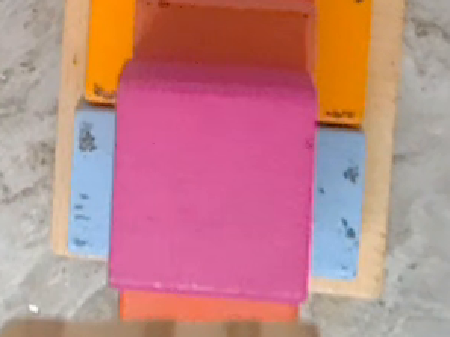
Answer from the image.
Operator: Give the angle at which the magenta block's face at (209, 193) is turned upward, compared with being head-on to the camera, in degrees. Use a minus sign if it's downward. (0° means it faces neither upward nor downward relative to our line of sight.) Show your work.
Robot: Normal (right, down, forward): x=-0.01, y=0.26, z=-0.97
Result: -16
